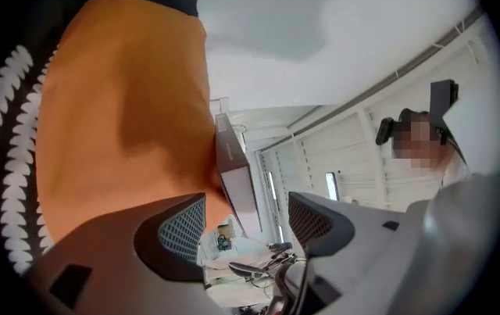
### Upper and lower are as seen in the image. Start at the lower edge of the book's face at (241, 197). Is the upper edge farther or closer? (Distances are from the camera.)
Closer.

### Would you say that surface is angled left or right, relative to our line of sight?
Right.

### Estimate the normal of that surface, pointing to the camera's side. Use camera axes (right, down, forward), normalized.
x=0.23, y=0.58, z=-0.78

